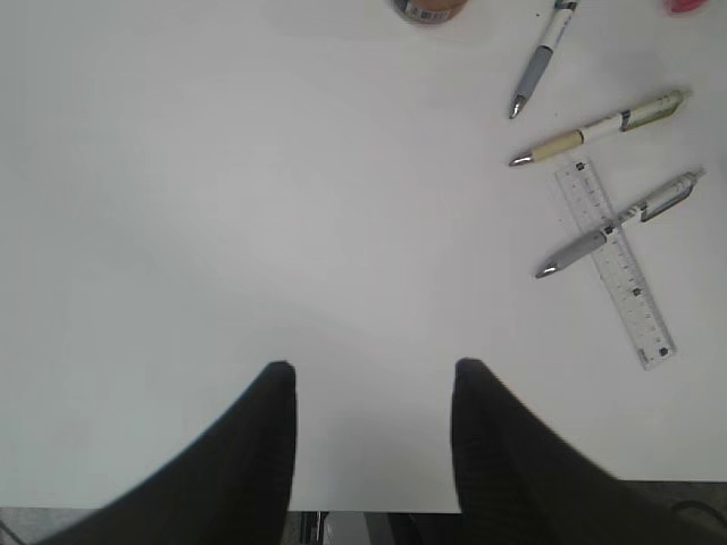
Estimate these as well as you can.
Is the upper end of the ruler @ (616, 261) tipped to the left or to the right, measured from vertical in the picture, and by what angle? left by 23 deg
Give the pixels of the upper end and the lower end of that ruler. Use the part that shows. (574, 163) and (661, 366)
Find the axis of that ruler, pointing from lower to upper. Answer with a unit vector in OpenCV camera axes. [-0.40, -0.92, -0.05]
